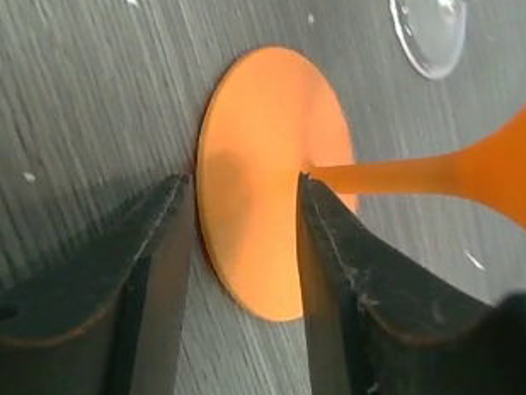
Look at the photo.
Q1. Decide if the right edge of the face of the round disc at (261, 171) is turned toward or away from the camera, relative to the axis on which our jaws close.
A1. Away

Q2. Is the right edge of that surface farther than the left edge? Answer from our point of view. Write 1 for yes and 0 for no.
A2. 1

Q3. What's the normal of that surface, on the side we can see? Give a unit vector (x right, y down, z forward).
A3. [0.77, 0.01, -0.64]

